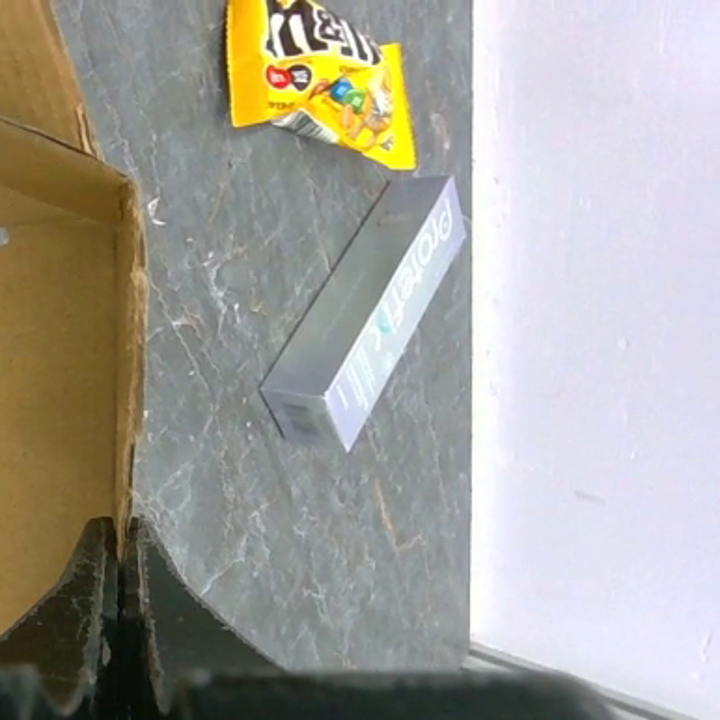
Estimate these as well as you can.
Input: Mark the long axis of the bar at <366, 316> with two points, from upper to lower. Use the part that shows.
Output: <448, 176> and <293, 442>
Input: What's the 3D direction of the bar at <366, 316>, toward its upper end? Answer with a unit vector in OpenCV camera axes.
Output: [0.39, -0.72, 0.58]
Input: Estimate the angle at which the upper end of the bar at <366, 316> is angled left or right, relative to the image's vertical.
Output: 30 degrees right.
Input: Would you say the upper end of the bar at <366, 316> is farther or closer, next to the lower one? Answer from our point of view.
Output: Farther.
